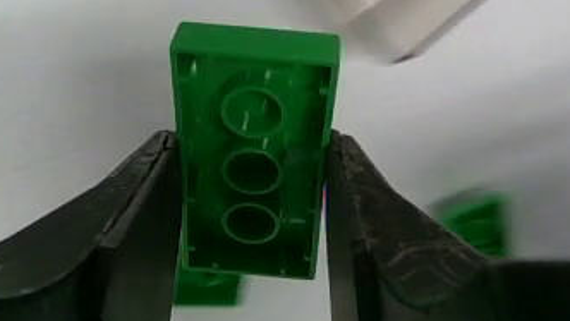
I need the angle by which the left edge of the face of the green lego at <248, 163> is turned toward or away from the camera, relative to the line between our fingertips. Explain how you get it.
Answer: Normal (right, down, forward): [0.00, 0.63, -0.78]
Line between the fingertips: [1.00, 0.00, 0.00]
Result: 0°
